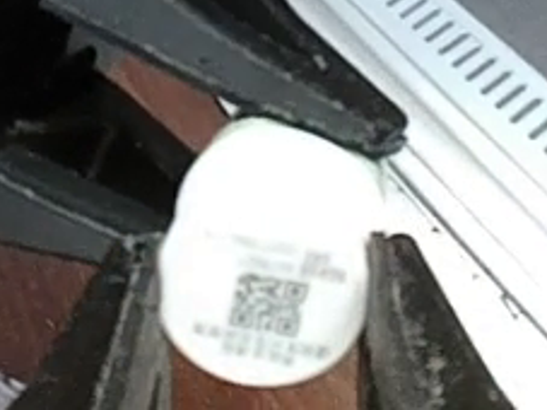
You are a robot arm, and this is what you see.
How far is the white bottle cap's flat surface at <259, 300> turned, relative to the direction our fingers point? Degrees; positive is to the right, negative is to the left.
-1
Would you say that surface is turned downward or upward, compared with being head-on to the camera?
Down
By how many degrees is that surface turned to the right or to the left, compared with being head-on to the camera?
1 deg left
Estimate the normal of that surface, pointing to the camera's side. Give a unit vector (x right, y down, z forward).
(0.00, 0.38, -0.93)
